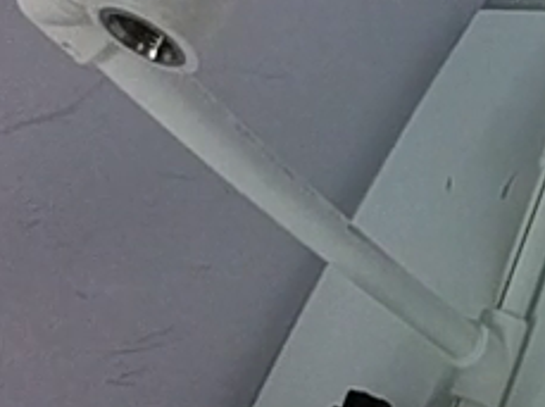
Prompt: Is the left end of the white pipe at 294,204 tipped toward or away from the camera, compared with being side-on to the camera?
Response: Toward.

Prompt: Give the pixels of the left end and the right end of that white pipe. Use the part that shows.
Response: 115,45 and 480,354

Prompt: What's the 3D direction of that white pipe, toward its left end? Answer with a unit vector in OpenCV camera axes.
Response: [-0.63, -0.50, -0.60]

